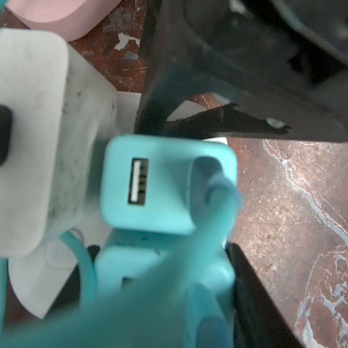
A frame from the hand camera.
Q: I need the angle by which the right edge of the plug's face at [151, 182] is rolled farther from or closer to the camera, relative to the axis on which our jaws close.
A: 4 degrees closer to the camera.
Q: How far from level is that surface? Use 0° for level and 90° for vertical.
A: 4 degrees.
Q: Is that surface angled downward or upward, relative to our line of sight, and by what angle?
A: 3 degrees downward.
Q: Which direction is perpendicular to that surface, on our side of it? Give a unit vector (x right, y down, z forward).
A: (-0.02, 0.03, -1.00)
